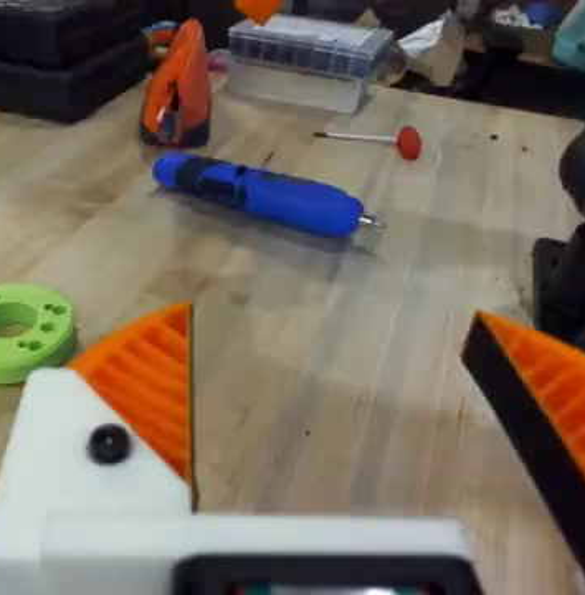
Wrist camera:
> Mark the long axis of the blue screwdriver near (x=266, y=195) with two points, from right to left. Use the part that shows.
(x=381, y=227) and (x=154, y=163)
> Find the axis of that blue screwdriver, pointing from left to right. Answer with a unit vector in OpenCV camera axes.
(0.92, 0.32, -0.22)
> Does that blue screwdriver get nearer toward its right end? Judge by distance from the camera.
yes
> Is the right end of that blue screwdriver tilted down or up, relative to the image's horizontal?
down
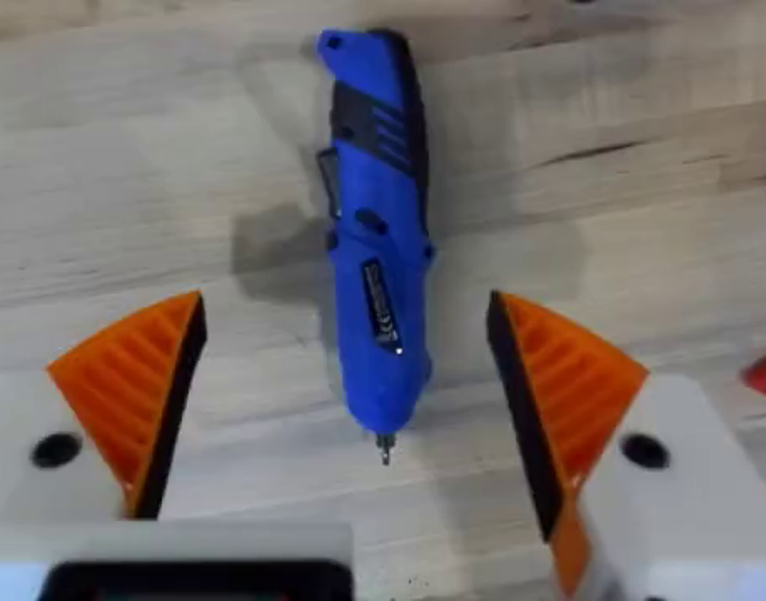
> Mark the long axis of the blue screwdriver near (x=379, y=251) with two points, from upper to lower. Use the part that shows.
(x=372, y=27) and (x=386, y=464)
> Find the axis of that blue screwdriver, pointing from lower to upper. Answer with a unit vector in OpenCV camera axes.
(-0.03, -0.98, -0.20)
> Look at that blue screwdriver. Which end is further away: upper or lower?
lower
